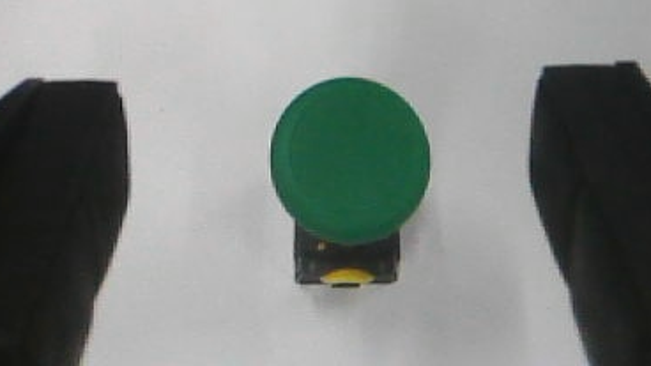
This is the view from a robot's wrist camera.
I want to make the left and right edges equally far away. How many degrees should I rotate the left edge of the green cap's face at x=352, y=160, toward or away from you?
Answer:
Turn it 2° away from me
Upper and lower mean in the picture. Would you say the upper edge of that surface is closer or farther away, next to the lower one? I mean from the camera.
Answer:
Farther away
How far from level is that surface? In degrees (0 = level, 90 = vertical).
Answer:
3°
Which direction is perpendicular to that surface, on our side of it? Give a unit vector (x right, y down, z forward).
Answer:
(0.00, -0.24, -0.97)
